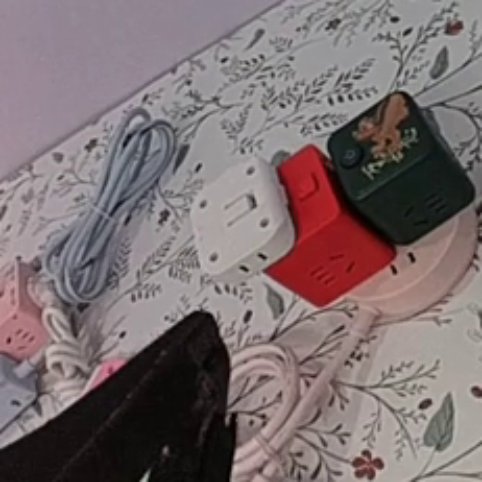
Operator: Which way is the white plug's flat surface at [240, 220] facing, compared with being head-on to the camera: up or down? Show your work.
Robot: Normal (right, down, forward): [-0.61, -0.44, -0.66]
Result: up
